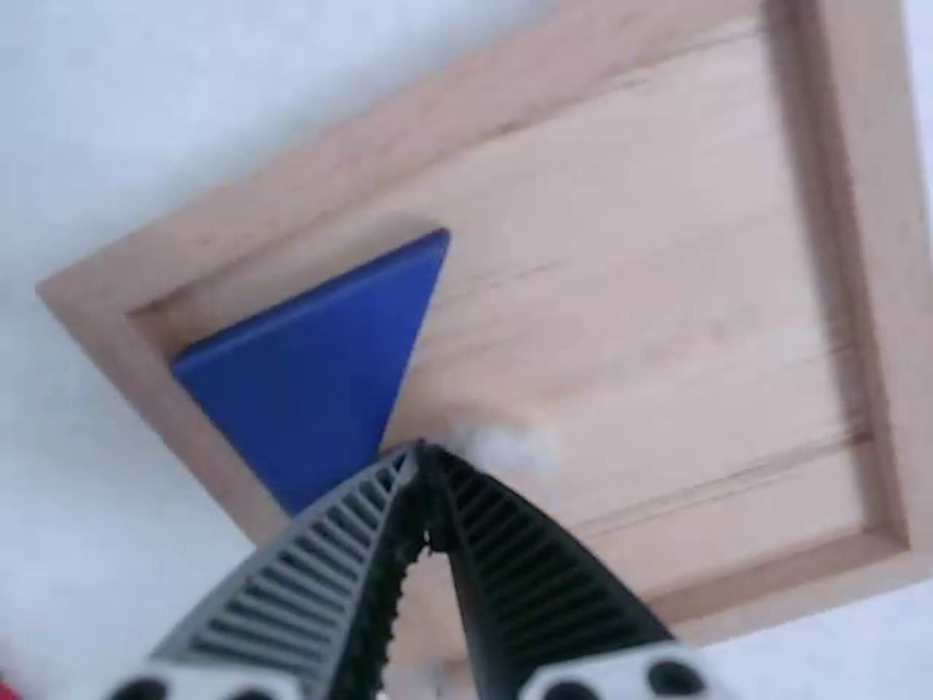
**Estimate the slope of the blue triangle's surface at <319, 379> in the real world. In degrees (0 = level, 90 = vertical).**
4°

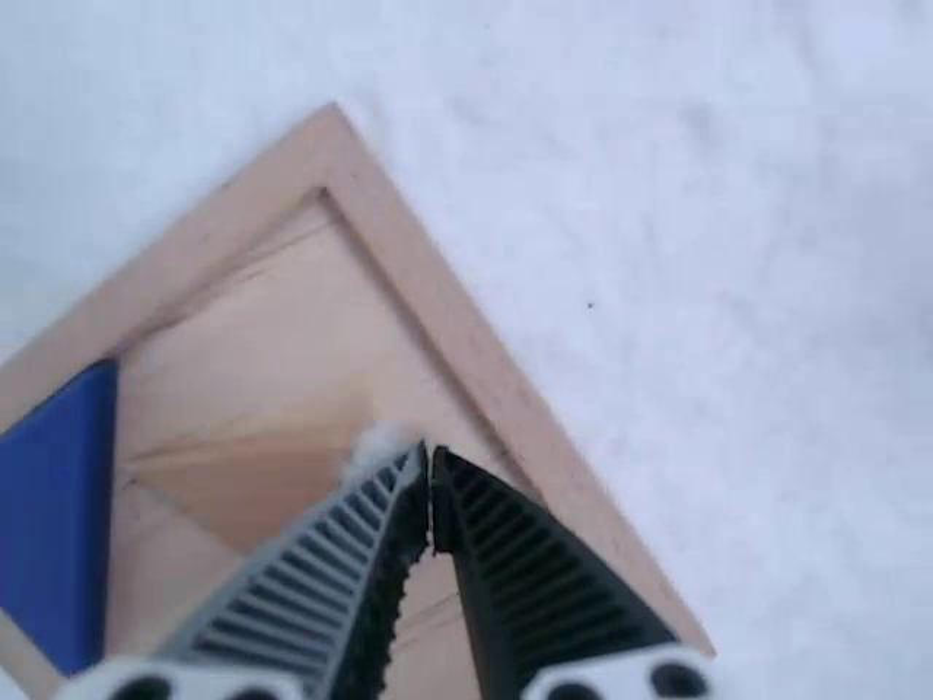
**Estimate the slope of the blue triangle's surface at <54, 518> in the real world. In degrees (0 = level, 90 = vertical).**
1°

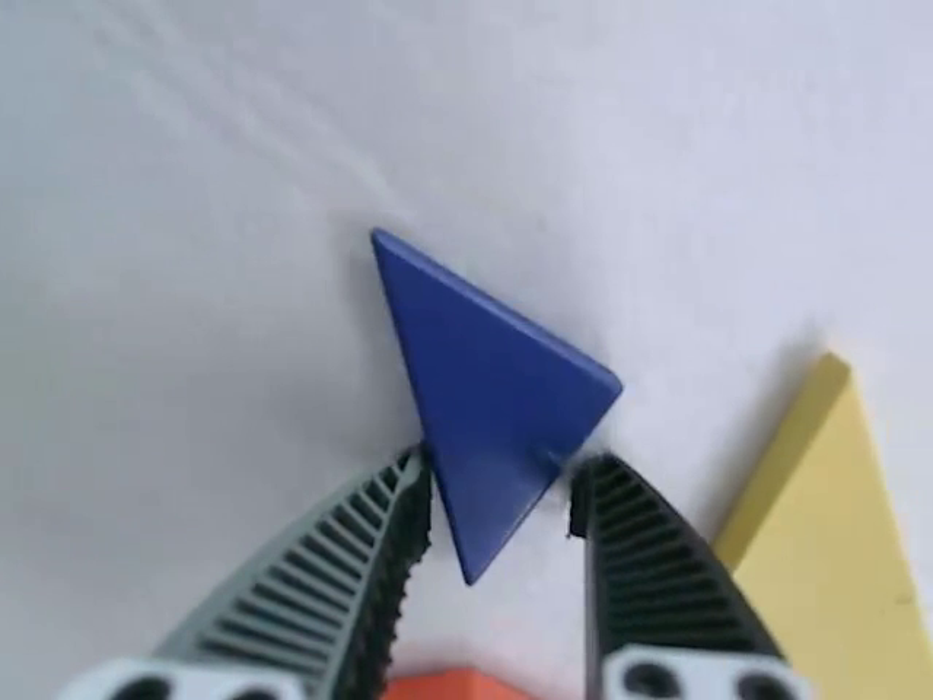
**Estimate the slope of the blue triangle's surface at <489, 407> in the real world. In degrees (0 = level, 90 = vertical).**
1°

